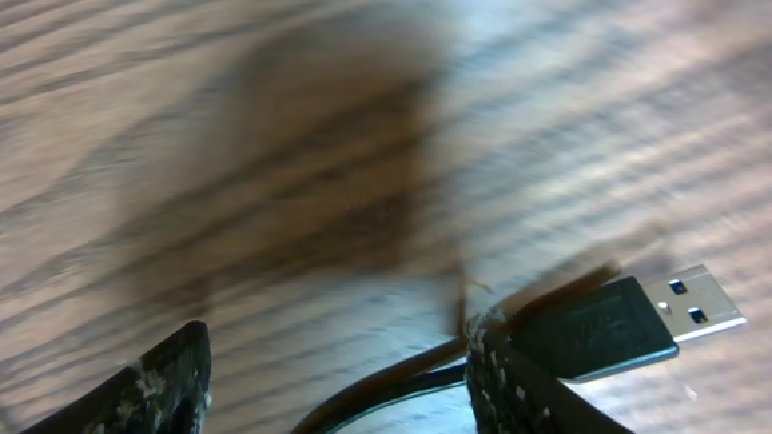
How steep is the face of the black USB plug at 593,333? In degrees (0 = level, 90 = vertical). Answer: 37°
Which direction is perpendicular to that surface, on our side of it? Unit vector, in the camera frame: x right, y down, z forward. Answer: [-0.24, -0.27, -0.93]
